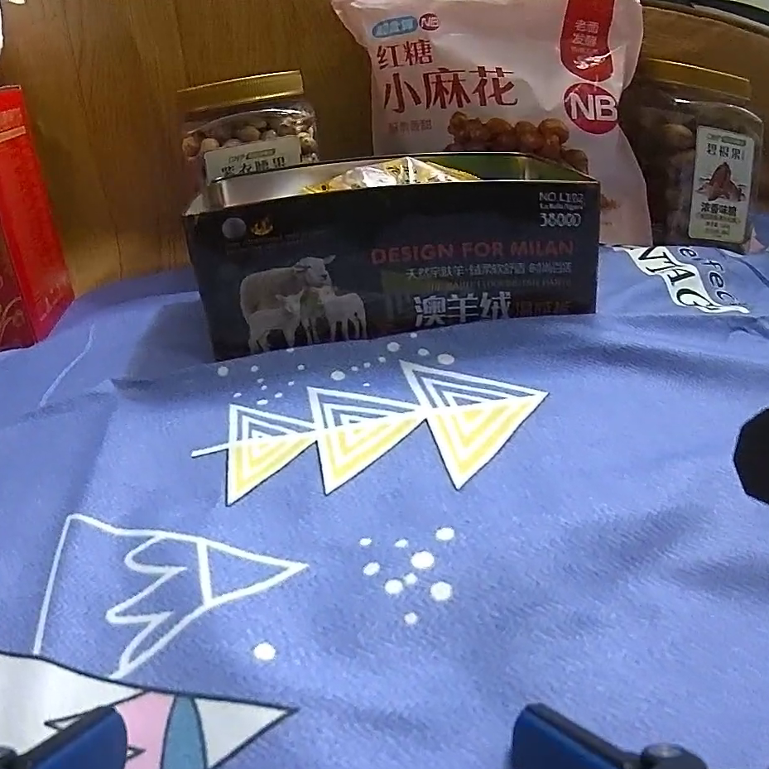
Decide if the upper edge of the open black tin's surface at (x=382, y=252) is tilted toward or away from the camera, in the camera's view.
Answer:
Toward
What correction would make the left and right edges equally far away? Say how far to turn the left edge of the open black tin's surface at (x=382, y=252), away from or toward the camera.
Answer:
Turn it 8 degrees away from the camera
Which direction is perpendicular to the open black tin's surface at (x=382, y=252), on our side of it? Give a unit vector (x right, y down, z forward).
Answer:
x=0.13, y=0.46, z=-0.88
